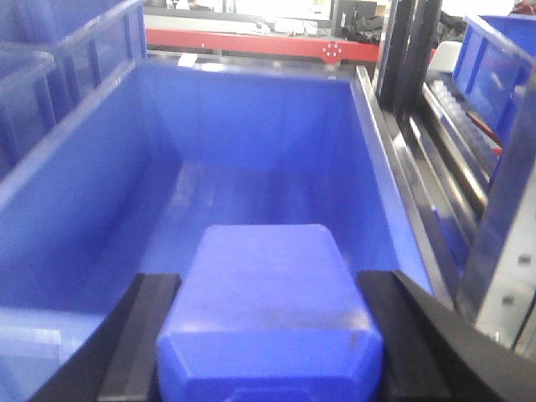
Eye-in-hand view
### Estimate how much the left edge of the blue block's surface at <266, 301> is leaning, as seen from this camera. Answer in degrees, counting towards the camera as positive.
2

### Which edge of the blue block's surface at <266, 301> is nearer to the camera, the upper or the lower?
the lower edge

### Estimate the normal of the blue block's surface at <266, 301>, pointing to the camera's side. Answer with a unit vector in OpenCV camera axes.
(0.02, -0.94, -0.35)

